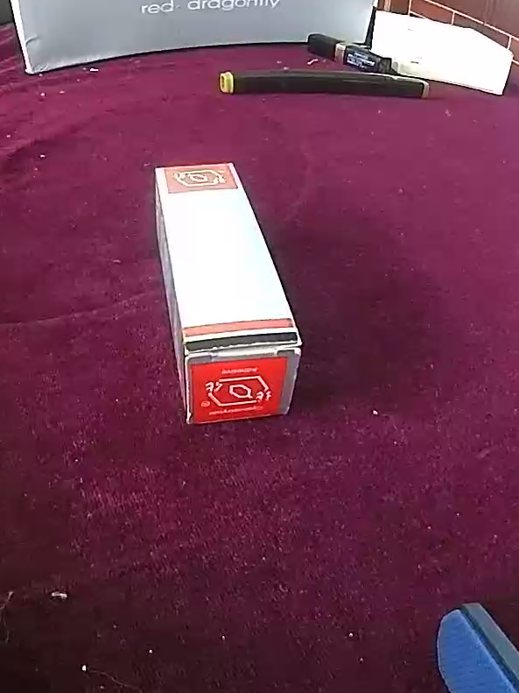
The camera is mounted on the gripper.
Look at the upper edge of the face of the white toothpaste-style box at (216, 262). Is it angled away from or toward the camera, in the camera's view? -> away from the camera
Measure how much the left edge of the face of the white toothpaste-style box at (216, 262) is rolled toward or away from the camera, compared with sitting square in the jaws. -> 2 degrees away from the camera
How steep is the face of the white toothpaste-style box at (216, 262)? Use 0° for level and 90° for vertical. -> 1 degree
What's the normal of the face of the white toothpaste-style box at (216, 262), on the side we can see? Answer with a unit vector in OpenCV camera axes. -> x=0.06, y=-0.70, z=-0.71
